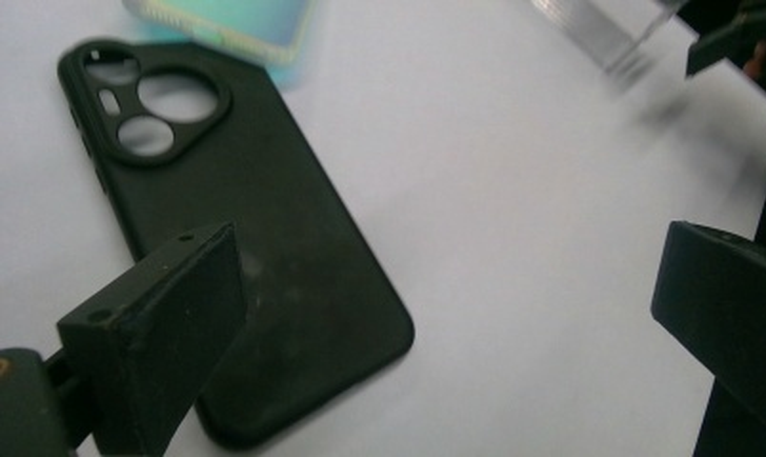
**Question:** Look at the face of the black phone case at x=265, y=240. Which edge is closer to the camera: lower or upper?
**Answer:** lower

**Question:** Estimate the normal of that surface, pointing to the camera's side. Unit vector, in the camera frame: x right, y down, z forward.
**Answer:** [0.34, -0.46, -0.82]

